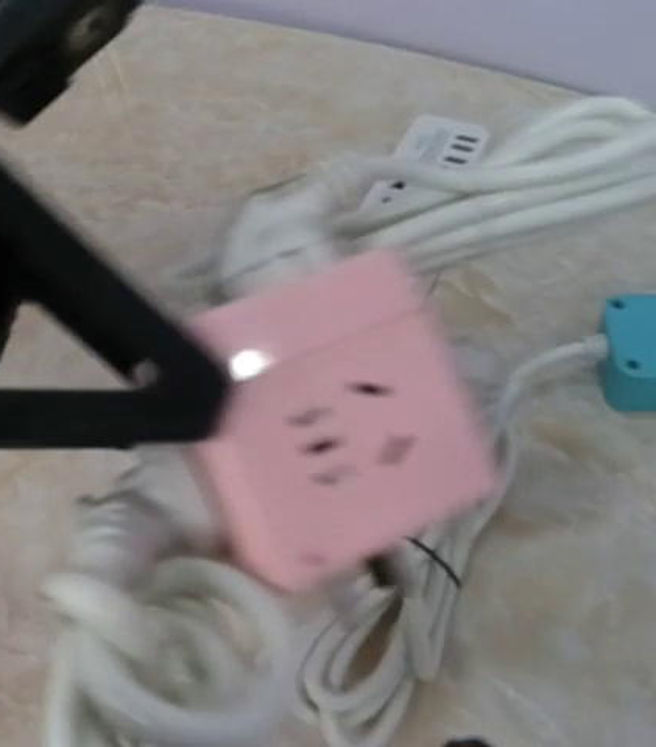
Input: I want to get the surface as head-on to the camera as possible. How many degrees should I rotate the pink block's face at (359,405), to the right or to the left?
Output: Turn it left by 22°.
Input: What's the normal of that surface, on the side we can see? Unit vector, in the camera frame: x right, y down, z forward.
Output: [0.34, -0.12, -0.93]
